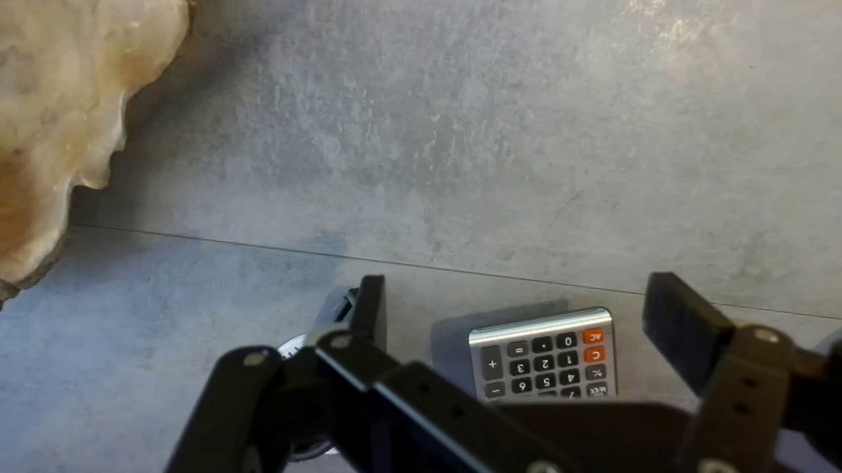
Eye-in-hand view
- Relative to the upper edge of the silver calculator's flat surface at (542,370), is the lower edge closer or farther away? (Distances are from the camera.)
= farther away
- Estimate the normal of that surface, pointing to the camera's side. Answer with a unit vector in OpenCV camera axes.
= (0.05, 0.18, -0.98)
